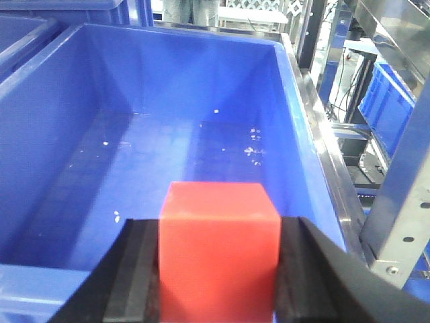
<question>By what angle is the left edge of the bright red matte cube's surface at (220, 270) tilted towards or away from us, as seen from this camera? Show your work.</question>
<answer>Normal (right, down, forward): x=0.04, y=0.34, z=-0.94
Result: Towards by 4 degrees.</answer>
